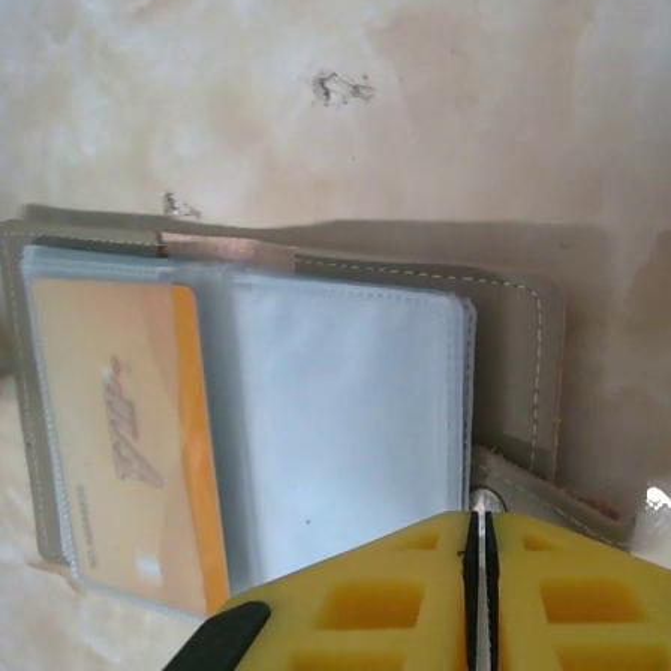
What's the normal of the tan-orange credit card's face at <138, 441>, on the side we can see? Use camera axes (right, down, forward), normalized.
[-0.57, 0.24, -0.79]
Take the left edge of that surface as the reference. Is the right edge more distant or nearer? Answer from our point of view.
nearer
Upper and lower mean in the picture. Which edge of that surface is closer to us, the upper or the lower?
upper
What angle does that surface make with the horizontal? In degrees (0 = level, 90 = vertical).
1°
